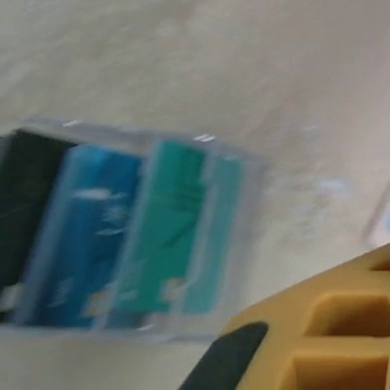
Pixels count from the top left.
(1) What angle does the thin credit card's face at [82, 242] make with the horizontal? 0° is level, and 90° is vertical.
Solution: 47 degrees
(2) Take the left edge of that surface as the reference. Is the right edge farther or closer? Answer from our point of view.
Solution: farther
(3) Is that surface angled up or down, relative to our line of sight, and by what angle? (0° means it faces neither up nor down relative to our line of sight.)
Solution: up by 1 degree
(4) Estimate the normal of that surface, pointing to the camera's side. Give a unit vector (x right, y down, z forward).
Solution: x=0.41, y=-0.08, z=-0.91
